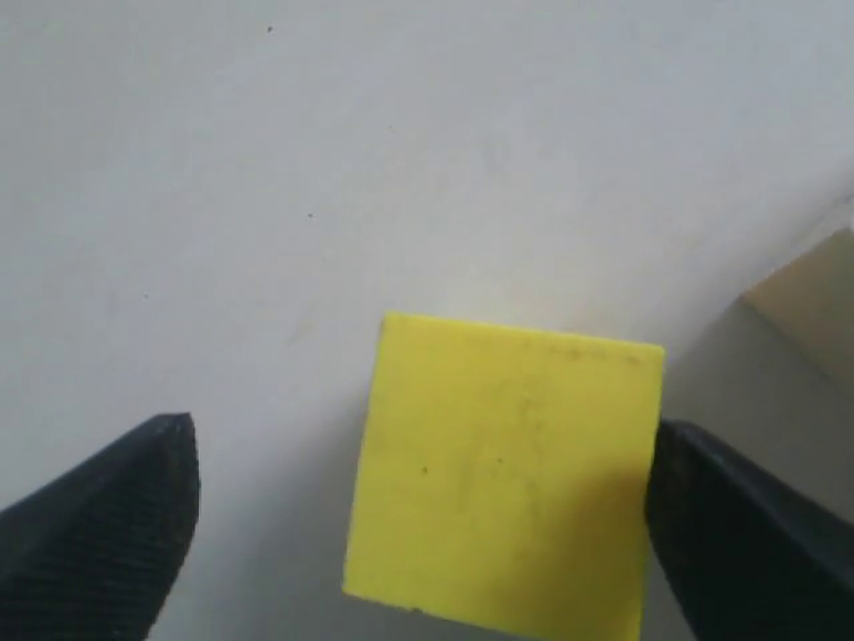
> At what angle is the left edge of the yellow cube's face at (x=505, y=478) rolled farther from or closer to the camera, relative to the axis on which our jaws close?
farther from the camera by 14 degrees
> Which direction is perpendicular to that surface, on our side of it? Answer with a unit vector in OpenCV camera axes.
(-0.23, -0.12, -0.97)
